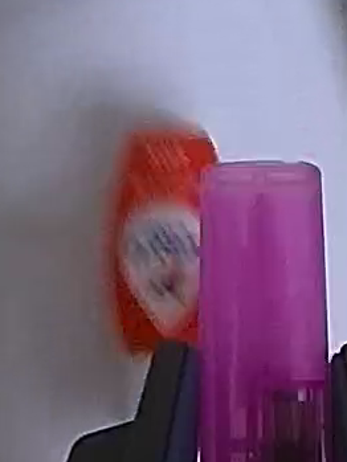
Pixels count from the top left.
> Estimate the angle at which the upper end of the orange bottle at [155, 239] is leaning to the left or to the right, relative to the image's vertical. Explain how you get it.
Ends: upper [164, 123]; lower [148, 355]
Result: 4 deg to the right
